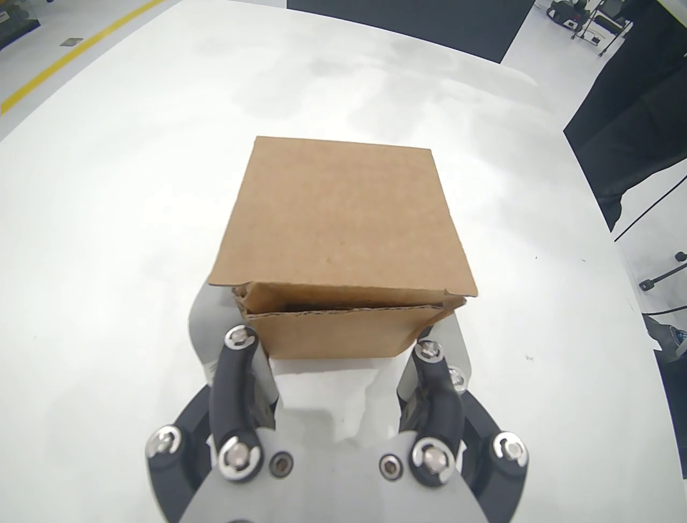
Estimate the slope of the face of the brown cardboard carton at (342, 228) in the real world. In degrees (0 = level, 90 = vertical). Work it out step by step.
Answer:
Normal (right, down, forward): [0.07, -0.58, -0.81]
Up: [0.16, -0.52, -0.84]
Result: 7°
